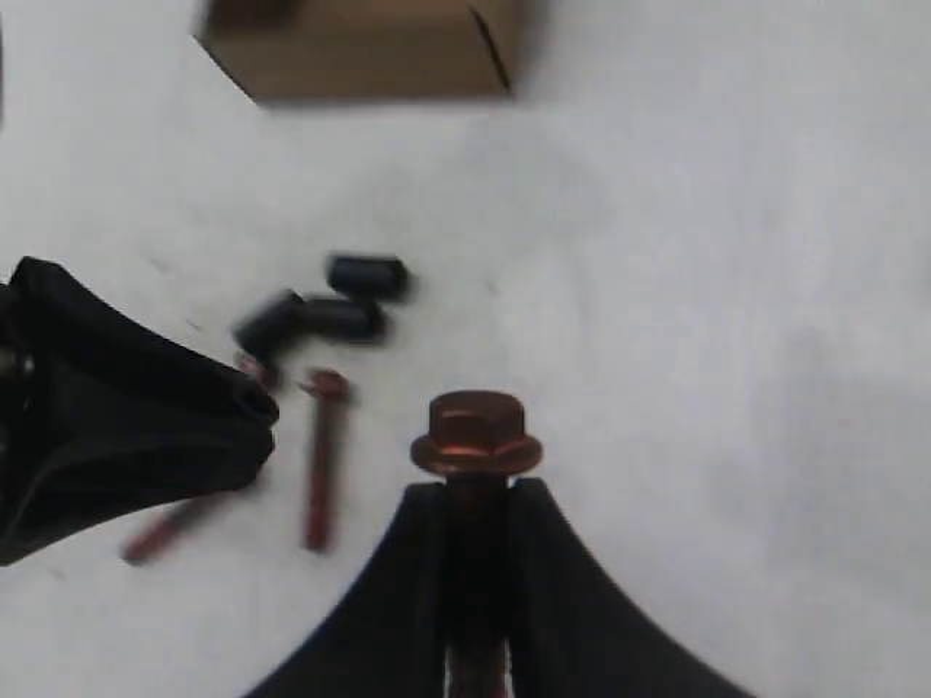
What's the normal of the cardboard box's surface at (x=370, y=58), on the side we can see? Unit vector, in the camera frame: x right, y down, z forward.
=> x=-0.17, y=0.93, z=-0.31
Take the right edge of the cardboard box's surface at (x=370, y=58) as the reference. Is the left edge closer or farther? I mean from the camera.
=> Farther.
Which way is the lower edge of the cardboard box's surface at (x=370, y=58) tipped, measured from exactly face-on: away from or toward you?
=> Away.
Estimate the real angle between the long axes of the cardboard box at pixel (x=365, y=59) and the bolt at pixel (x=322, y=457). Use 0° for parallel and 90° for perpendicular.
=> 81 degrees.
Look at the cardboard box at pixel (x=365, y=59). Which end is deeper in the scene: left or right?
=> Left.
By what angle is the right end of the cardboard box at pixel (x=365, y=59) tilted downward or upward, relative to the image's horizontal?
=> 1 degree up.
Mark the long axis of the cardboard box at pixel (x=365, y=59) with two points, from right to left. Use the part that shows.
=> (x=518, y=56) and (x=203, y=62)
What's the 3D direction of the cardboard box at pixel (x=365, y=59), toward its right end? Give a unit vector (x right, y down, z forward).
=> x=0.95, y=0.09, z=-0.29
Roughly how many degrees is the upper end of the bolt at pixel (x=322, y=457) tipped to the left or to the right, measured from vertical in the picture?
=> 5 degrees right.
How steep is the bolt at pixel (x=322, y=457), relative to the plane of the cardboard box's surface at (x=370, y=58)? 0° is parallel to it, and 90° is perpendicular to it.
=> 81 degrees.
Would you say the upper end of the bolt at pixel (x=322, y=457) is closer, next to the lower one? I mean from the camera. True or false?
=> False.
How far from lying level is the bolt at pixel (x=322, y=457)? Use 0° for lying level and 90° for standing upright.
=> 2 degrees.
